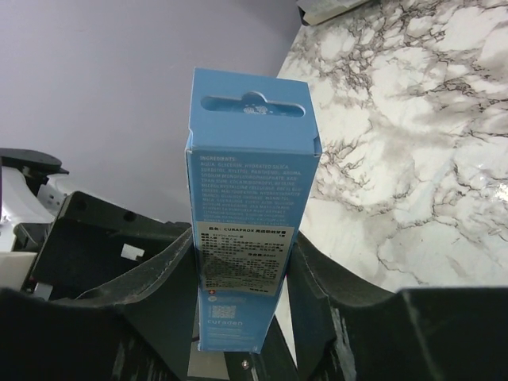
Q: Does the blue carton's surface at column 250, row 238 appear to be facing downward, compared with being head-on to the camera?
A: Yep.
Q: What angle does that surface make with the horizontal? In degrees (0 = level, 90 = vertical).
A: 88 degrees.
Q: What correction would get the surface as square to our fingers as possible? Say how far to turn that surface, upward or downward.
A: Turn it 5 degrees downward.
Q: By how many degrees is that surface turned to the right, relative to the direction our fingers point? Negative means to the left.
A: 0
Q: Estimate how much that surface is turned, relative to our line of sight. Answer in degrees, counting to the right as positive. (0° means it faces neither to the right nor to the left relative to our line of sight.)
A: -1
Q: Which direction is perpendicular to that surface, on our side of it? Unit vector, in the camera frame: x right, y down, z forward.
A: (0.00, 0.70, -0.71)
